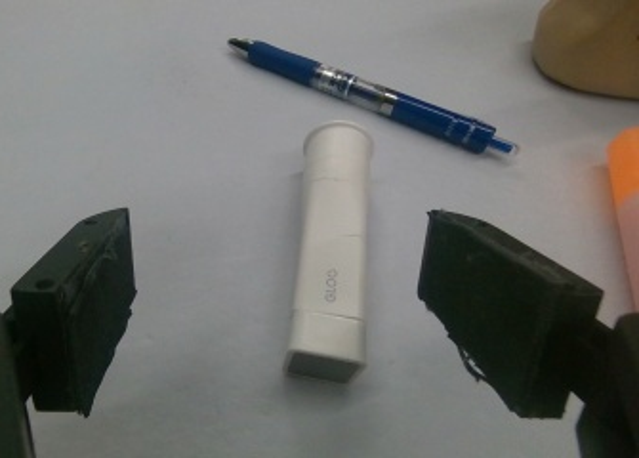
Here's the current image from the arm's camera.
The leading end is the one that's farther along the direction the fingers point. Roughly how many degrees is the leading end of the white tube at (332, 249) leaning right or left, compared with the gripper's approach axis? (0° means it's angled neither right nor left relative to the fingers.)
Right by 14°.

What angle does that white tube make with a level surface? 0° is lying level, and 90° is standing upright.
1°.

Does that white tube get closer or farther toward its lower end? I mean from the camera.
Closer.

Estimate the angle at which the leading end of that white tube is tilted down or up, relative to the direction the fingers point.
Up by 35°.

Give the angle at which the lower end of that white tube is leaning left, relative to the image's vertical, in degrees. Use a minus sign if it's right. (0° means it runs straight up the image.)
5

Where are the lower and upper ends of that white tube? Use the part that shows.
(321, 377) and (342, 123)

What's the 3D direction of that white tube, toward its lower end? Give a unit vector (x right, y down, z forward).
(-0.08, 0.78, -0.62)

